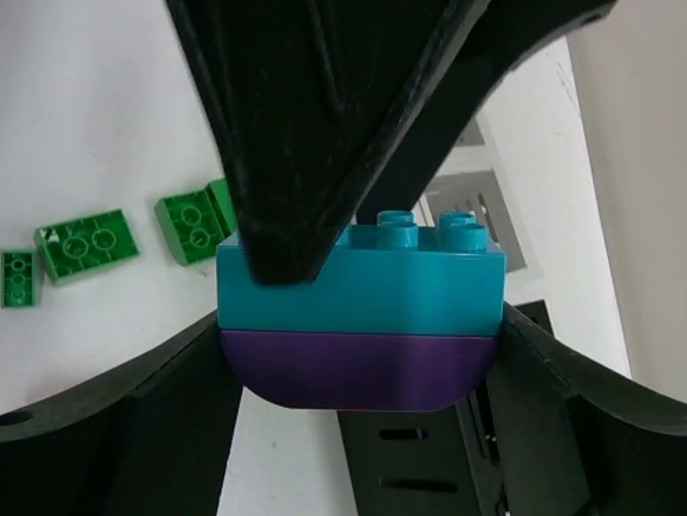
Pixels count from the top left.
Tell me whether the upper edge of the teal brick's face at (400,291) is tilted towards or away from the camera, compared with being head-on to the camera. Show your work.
Normal (right, down, forward): (-0.02, 0.18, -0.98)
Result: Towards.

